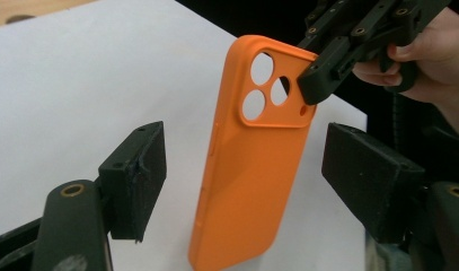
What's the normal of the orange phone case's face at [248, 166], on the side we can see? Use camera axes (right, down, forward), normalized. (0.56, 0.34, -0.76)
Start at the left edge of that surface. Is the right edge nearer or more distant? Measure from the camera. more distant
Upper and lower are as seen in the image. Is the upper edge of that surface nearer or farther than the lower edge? nearer
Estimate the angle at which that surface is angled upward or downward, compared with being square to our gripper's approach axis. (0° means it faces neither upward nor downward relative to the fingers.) 5 degrees downward
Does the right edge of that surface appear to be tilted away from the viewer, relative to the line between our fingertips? yep
